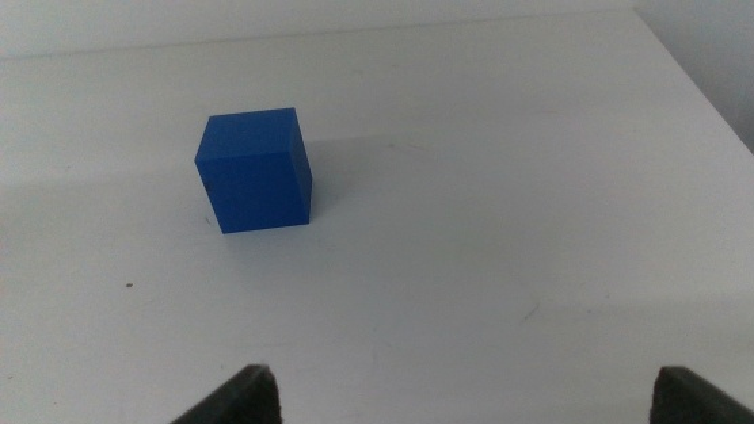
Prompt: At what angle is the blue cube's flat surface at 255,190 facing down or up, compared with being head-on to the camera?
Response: down by 36°

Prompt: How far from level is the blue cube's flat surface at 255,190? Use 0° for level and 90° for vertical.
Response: 89°

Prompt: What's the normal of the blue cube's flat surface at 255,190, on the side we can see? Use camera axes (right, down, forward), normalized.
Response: x=0.07, y=0.61, z=-0.79

